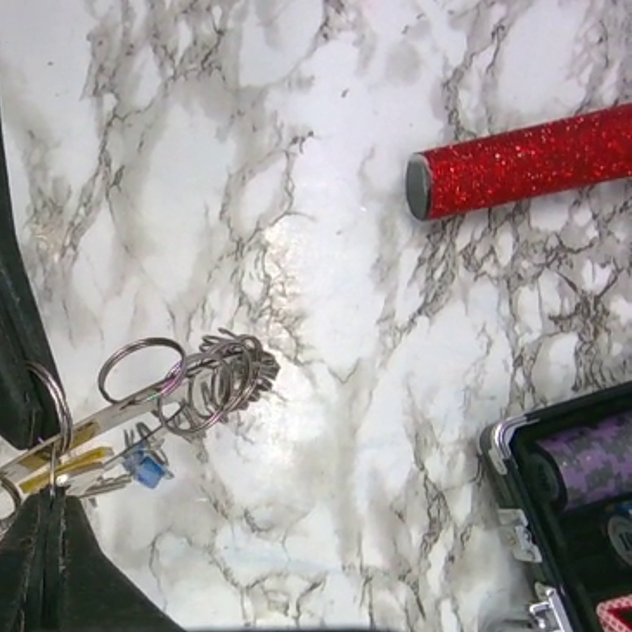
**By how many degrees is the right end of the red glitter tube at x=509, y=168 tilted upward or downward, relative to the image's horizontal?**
Upward by 13 degrees.

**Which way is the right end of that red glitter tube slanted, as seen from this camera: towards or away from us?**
Away from us.

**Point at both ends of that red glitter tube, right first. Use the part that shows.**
x=631, y=140 and x=406, y=191

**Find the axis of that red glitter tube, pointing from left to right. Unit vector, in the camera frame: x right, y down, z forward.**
(0.96, -0.19, 0.23)

